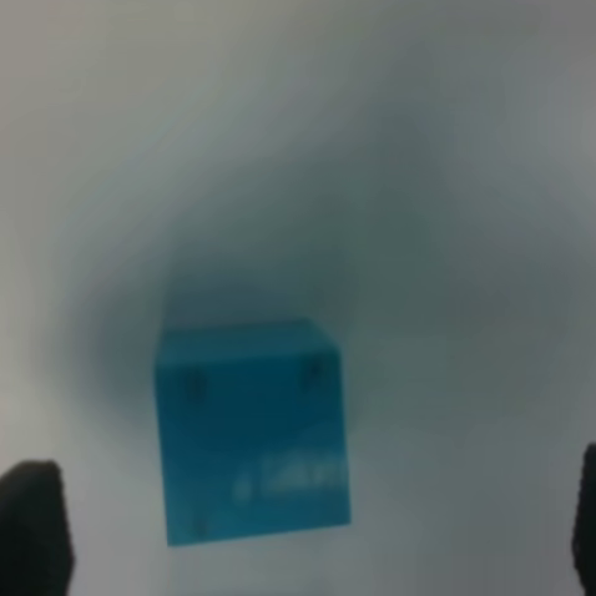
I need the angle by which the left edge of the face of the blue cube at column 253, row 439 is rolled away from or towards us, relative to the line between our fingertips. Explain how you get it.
Normal (right, down, forward): x=0.16, y=0.12, z=-0.98
Line between the fingertips: x=1.00, y=0.01, z=0.05
Result: 7° towards

